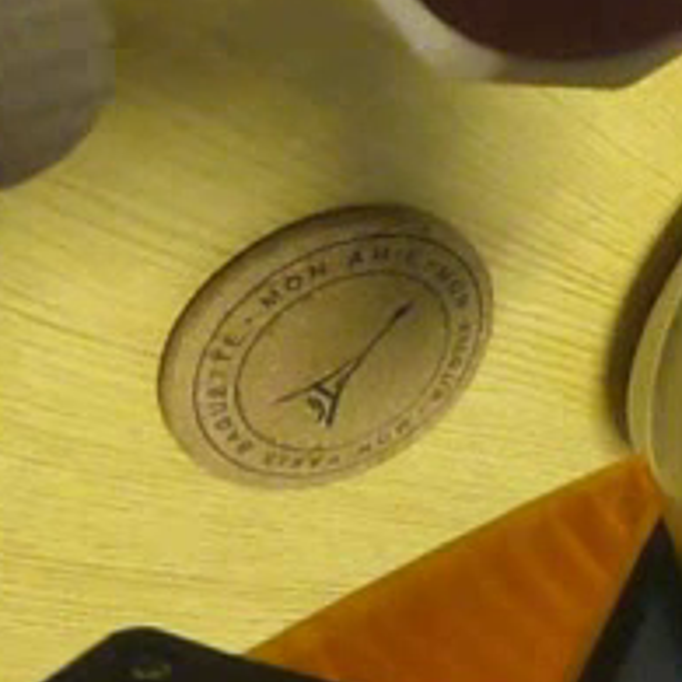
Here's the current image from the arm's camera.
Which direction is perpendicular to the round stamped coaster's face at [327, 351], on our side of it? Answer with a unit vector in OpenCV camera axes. x=0.51, y=0.56, z=-0.66
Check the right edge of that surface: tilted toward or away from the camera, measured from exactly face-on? away
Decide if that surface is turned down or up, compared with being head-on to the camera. down
